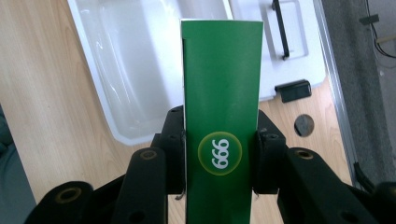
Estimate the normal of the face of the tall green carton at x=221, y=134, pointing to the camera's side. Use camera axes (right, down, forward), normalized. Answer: x=0.00, y=0.19, z=-0.98
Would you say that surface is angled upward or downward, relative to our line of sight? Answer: downward
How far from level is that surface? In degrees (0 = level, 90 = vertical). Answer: 14°
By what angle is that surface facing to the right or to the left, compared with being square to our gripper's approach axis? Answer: 0°
